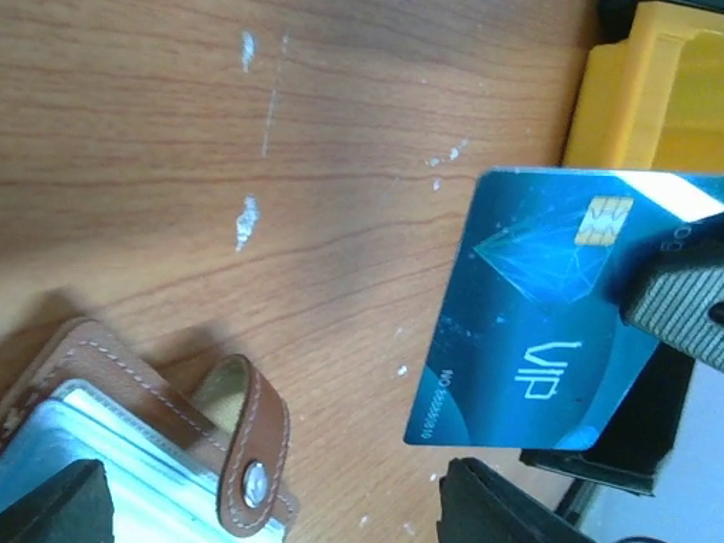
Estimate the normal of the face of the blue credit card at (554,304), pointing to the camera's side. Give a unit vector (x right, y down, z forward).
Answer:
(0.15, 0.54, -0.82)
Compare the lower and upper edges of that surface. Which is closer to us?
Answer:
upper
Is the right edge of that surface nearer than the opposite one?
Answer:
nope
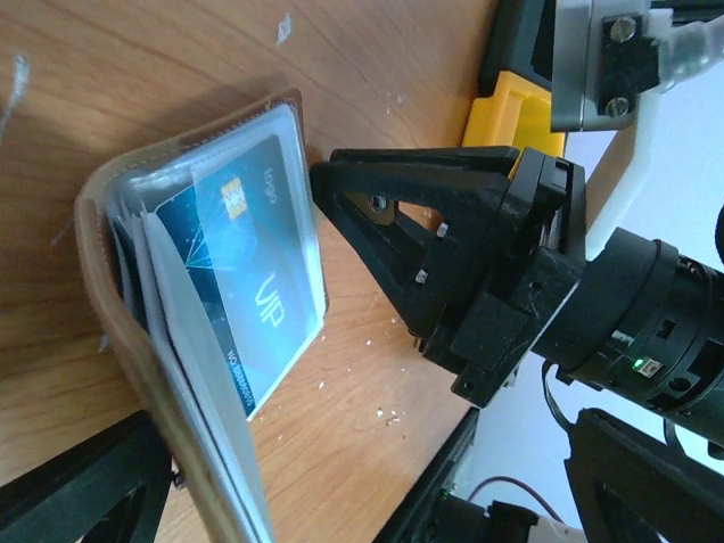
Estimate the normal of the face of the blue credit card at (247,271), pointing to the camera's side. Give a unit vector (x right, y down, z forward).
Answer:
(0.92, 0.15, -0.35)
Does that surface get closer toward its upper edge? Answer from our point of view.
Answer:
yep
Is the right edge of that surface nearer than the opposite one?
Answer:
nope
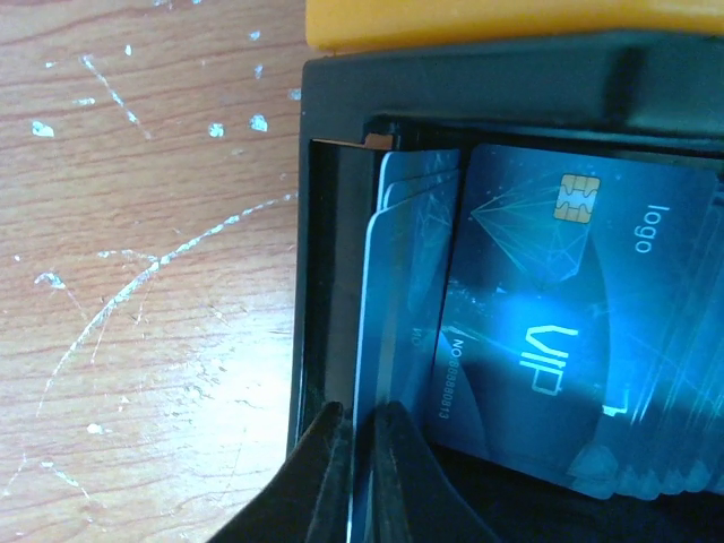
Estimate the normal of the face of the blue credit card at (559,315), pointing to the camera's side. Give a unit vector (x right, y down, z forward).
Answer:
(-0.28, 0.28, -0.92)
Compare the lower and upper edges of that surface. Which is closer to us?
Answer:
upper
